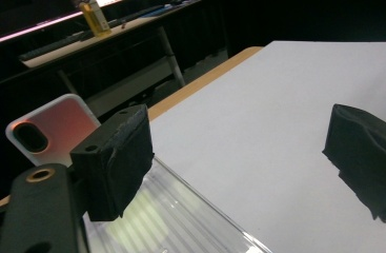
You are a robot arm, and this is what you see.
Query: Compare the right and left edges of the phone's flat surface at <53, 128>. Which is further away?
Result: the right edge
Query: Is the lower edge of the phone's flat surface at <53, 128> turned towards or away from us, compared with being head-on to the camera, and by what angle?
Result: 2 degrees away from us
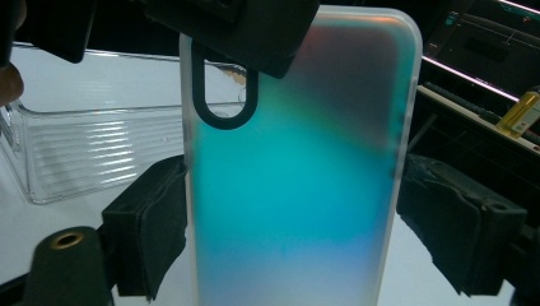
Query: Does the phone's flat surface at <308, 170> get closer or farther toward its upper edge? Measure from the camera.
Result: closer
